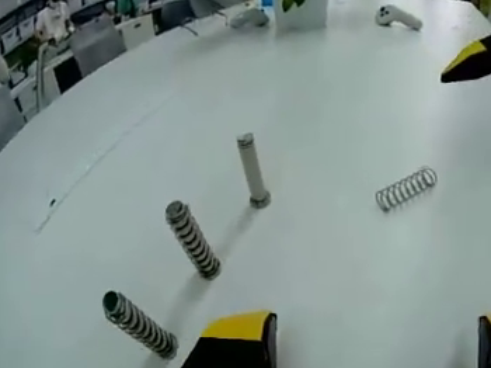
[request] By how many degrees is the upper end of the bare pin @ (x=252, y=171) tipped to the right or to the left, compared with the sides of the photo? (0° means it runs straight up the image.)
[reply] Left by 14 deg.
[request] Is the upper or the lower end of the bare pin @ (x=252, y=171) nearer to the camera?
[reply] Upper.
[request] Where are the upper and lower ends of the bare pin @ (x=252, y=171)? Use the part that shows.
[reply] (x=244, y=134) and (x=262, y=207)
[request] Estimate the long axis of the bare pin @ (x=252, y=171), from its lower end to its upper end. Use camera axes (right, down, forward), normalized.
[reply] x=-0.22, y=-0.73, z=-0.64
